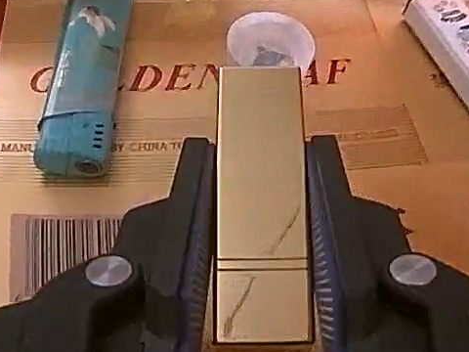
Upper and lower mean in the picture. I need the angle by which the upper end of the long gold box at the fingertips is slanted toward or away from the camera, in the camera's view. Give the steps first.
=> Ends: upper (262, 57); lower (260, 351)
Axis, lower to upper (right, down, forward): x=0.03, y=-0.90, z=0.43
Result: away from the camera by 24°
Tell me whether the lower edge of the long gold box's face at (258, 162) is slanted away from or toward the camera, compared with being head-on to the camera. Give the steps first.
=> Normal (right, down, forward): x=-0.01, y=-0.45, z=-0.89
Result: toward the camera
